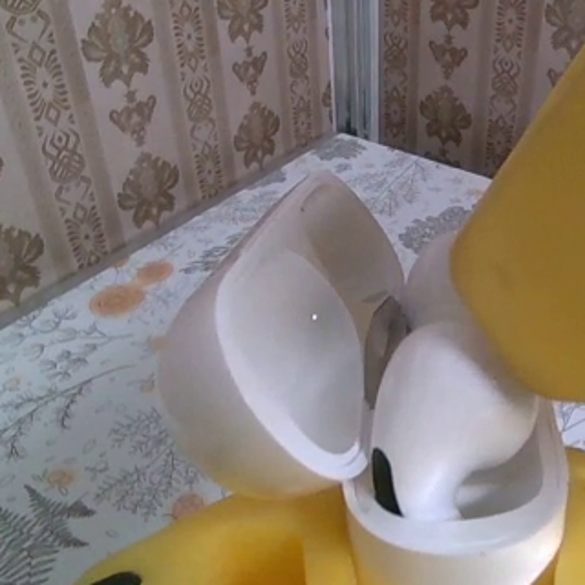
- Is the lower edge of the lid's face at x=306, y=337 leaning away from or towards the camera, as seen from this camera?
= towards
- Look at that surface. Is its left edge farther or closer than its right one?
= closer
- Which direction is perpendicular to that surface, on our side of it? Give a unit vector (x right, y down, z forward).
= (0.76, -0.51, -0.39)
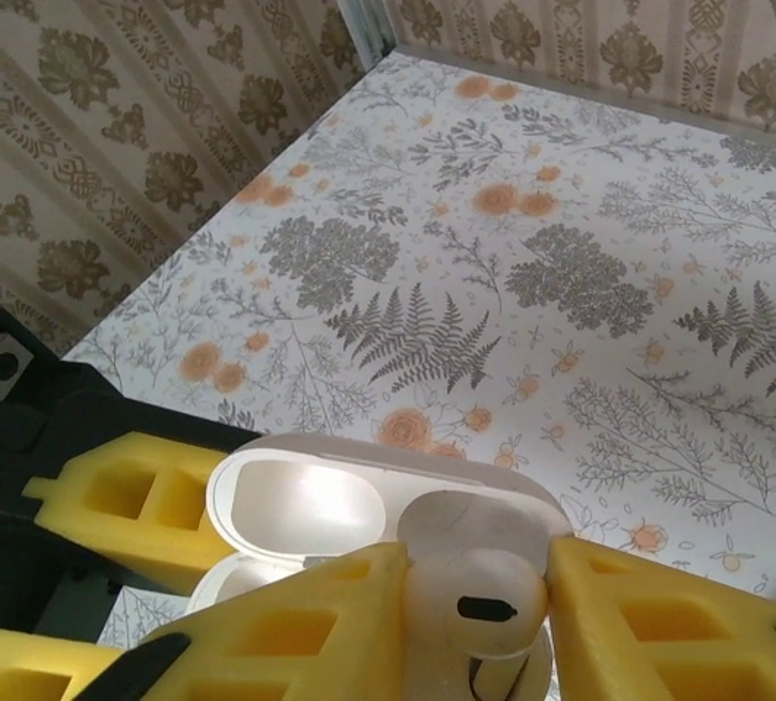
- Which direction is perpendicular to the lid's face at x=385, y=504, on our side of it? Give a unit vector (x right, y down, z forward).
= (-0.22, 0.33, -0.92)
